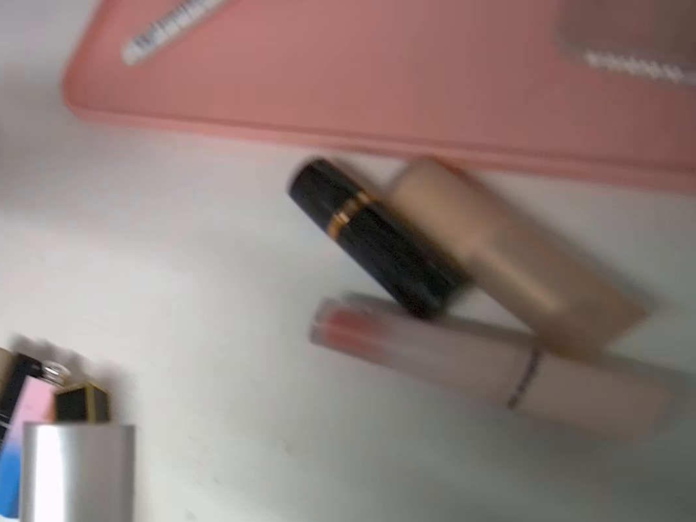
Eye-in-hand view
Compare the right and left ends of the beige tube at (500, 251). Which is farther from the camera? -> left
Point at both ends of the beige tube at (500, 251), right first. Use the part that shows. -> (608, 349) and (408, 167)
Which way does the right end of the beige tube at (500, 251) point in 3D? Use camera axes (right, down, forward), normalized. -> (0.59, 0.71, -0.38)
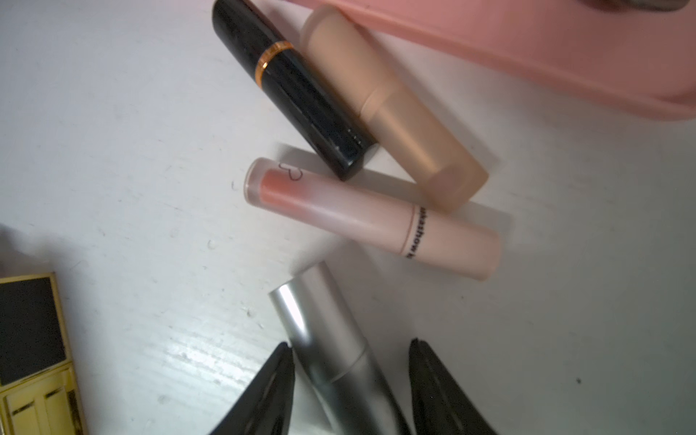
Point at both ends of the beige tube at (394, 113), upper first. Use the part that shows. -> (310, 14) and (467, 200)
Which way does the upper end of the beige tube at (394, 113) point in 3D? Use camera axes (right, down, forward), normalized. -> (-0.65, -0.76, 0.07)
